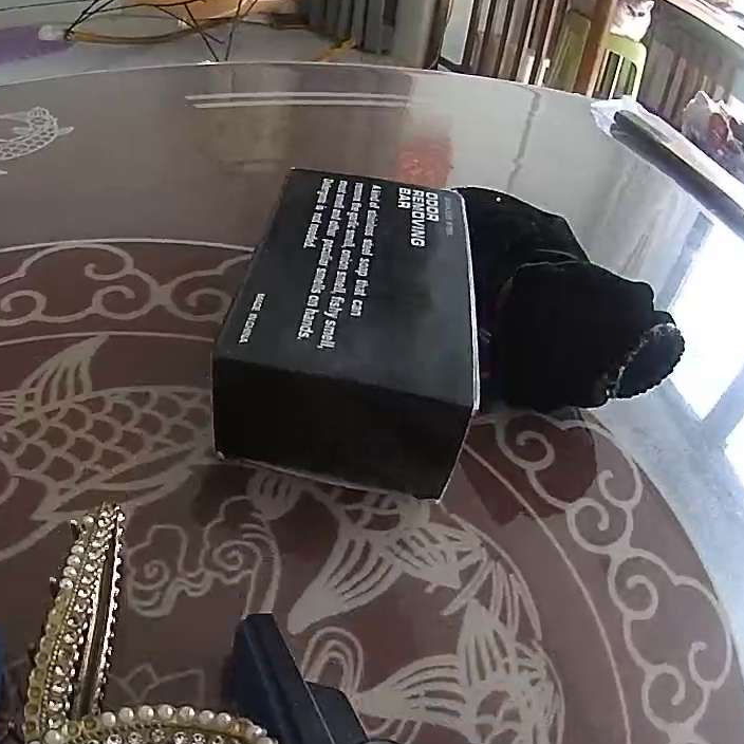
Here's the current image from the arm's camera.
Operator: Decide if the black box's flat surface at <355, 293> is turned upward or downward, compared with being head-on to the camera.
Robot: up
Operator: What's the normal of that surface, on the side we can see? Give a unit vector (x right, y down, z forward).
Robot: [0.16, -0.74, -0.65]
